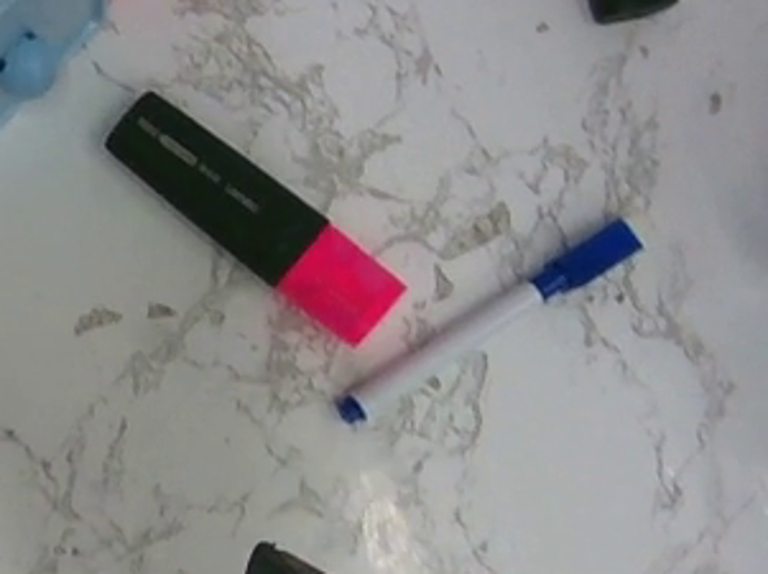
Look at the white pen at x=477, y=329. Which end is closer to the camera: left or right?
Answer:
The left end.
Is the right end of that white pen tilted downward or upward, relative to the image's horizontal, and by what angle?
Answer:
Upward by 32 degrees.
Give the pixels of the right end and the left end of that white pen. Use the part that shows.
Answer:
x=632, y=232 and x=340, y=414
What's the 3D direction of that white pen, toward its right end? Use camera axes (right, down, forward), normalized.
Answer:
(0.79, -0.52, 0.32)
